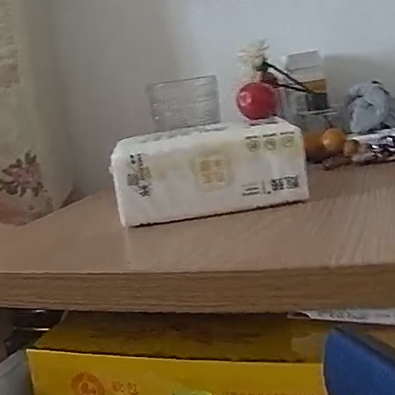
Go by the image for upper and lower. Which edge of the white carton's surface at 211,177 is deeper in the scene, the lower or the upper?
Lower.
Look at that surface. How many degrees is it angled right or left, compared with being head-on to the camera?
4 degrees right.
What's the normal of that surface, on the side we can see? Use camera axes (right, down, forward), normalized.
(0.05, 0.18, -0.98)
